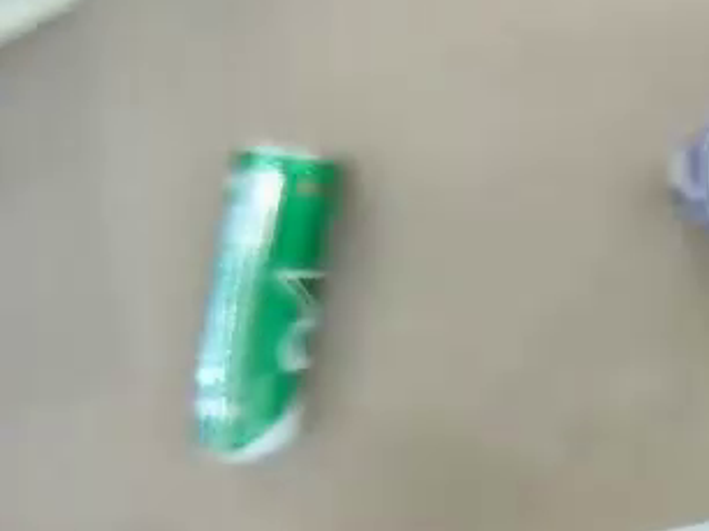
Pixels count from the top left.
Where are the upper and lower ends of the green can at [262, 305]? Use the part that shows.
[287, 149] and [248, 462]
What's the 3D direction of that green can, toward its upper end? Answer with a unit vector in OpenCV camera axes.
[0.15, -0.98, -0.12]
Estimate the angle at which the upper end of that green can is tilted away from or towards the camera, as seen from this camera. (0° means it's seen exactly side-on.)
11 degrees towards the camera
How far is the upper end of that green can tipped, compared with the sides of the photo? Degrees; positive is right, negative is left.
7
